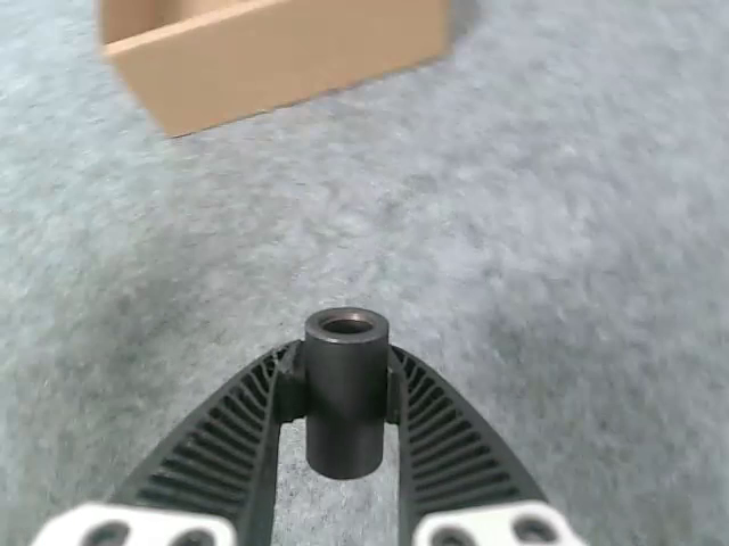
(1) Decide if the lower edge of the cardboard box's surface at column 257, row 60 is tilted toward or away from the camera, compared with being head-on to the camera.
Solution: Away.
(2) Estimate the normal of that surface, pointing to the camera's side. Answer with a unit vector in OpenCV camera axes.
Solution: (0.16, 0.86, -0.48)
